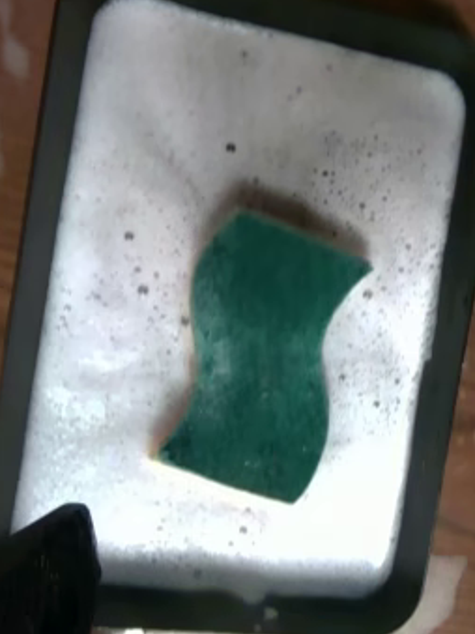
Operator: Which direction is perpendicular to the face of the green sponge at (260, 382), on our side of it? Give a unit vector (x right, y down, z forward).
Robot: x=0.07, y=0.04, z=-1.00
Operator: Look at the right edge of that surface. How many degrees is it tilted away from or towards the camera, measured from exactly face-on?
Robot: 6° away.
